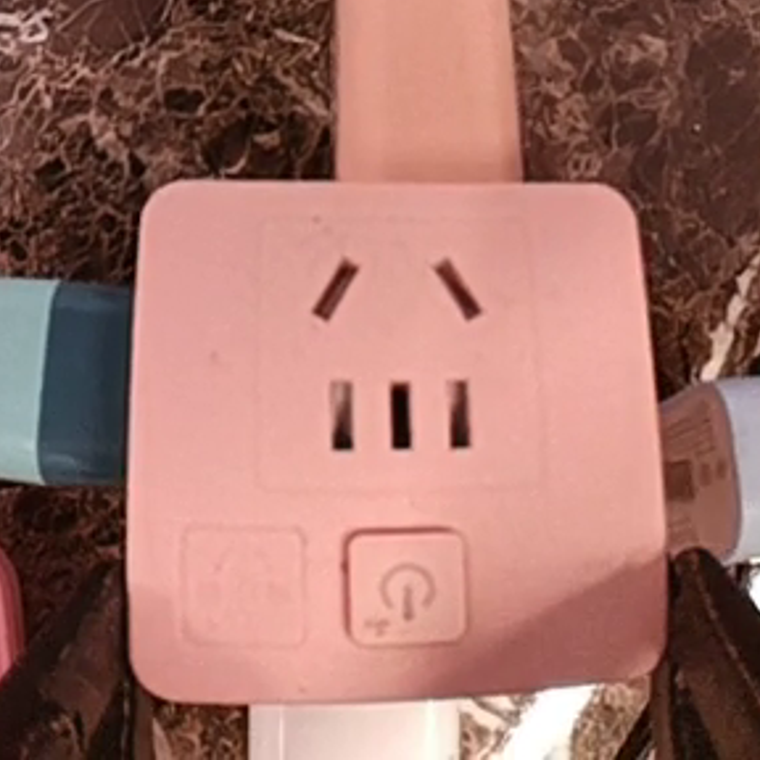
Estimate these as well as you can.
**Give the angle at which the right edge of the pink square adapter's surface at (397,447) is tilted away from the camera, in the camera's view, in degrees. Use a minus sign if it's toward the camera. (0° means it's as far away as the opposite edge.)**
5

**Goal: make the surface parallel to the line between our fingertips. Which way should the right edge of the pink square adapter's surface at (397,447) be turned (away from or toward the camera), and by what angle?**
Turn it 6 deg toward the camera.

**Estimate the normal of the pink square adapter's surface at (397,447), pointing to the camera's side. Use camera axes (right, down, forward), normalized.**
[0.08, -0.17, -0.98]

